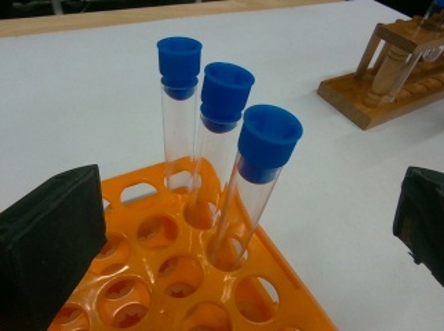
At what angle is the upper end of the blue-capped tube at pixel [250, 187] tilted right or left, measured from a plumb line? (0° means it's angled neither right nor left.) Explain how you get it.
Ends: upper [280, 108]; lower [219, 268]
Axis, lower to upper (right, down, forward): (0.17, -0.67, -0.72)
Up: (0.12, -0.68, -0.73)
Result: right by 3 degrees
